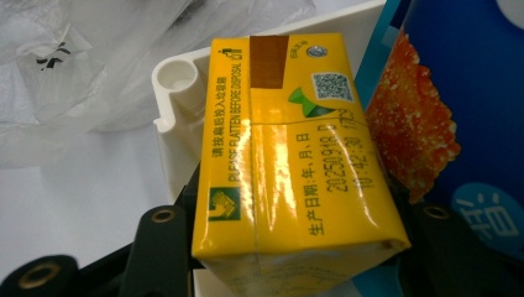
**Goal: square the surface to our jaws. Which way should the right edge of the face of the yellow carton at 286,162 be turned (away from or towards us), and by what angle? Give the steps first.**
Normal (right, down, forward): x=-0.05, y=-0.48, z=-0.87
Line between the fingertips: x=1.00, y=0.01, z=0.01
Result: turn it away from us by 4 deg

